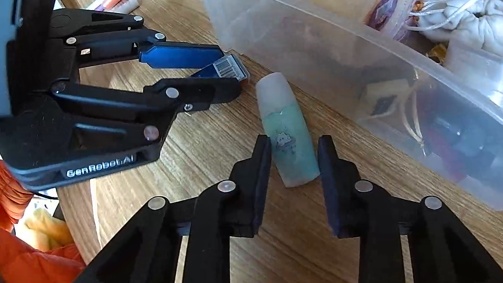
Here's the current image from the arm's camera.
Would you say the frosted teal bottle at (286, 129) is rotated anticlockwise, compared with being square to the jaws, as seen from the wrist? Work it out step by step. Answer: Ends: upper (269, 74); lower (304, 184)
Axis, lower to upper (right, down, forward): [-0.24, -0.94, 0.25]
Fingers: [0.16, -0.48, 0.86]
Result: Yep
